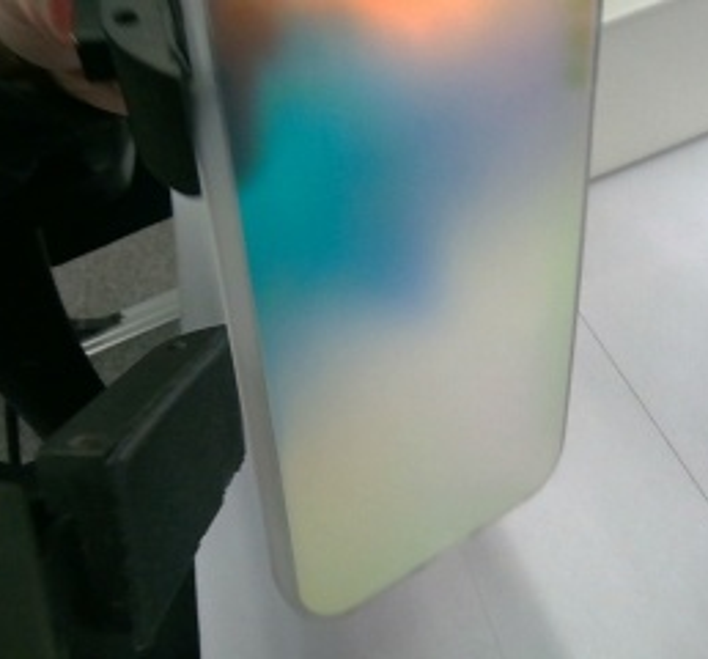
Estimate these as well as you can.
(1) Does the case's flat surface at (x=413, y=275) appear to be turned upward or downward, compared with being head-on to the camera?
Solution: Downward.
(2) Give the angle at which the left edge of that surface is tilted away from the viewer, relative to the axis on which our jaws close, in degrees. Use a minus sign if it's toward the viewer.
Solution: -34
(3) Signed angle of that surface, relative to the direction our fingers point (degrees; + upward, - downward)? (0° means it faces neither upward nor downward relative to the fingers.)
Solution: -3
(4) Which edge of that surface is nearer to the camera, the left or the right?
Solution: The left edge.
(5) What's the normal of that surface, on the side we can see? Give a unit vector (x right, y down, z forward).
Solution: [0.47, 0.30, -0.83]
